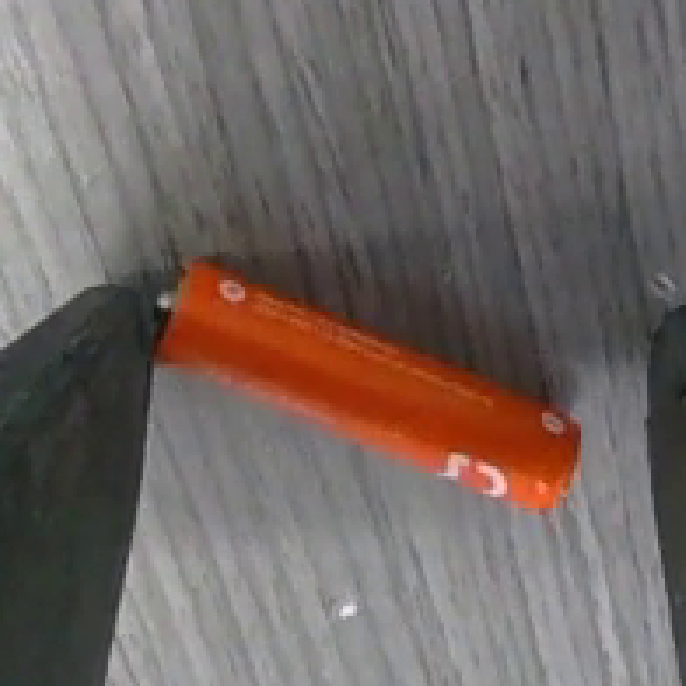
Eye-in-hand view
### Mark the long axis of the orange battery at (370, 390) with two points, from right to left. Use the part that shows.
(574, 474) and (168, 305)

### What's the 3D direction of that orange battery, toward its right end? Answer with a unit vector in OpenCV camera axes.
[0.91, 0.38, 0.17]

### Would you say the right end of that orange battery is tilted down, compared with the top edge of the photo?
yes

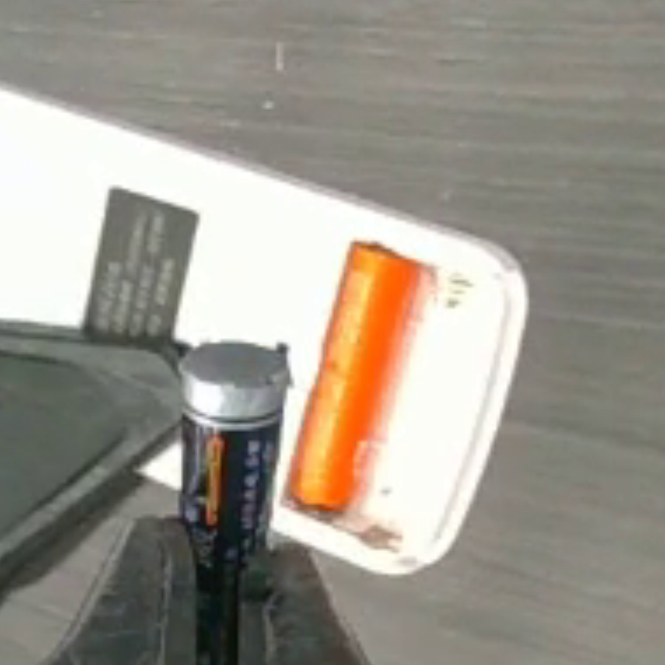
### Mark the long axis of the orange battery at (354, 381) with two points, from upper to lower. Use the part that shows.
(392, 250) and (316, 511)

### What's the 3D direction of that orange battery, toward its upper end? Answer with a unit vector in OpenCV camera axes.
[0.27, -0.93, -0.24]

